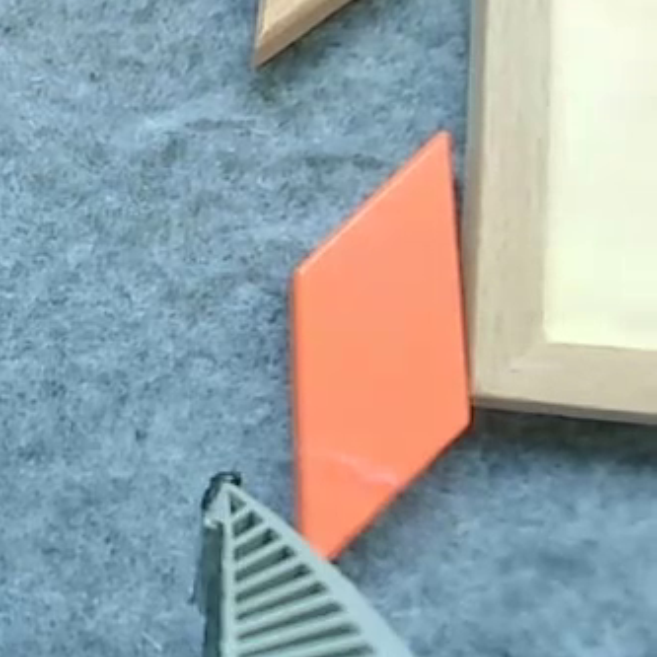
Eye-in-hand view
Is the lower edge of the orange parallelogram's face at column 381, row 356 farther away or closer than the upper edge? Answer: Closer
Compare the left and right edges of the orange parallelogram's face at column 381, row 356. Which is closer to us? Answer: Left
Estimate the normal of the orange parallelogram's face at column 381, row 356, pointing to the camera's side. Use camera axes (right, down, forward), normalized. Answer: x=0.13, y=-0.26, z=-0.96
